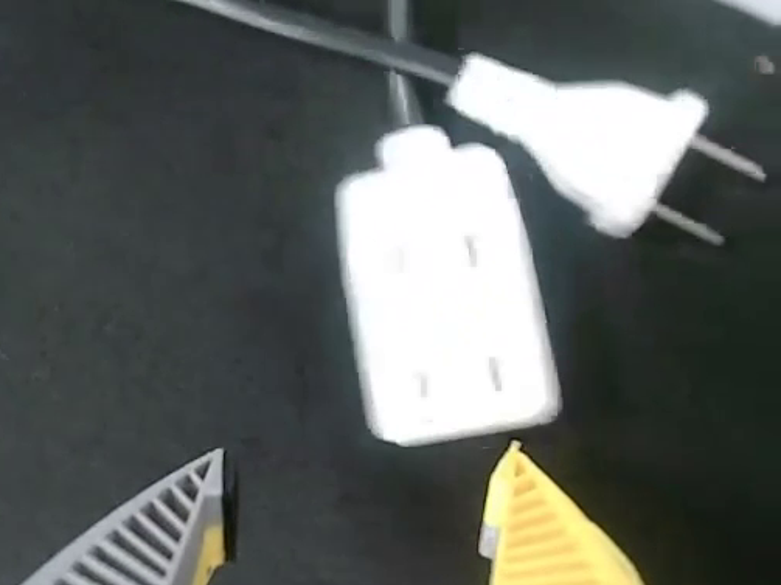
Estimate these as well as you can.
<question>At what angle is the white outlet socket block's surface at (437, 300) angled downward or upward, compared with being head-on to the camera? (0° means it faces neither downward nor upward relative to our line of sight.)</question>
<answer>8° upward</answer>
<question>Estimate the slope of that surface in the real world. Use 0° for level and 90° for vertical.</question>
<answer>2°</answer>
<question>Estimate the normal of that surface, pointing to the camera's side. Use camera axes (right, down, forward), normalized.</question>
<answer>(-0.09, -0.15, -0.99)</answer>
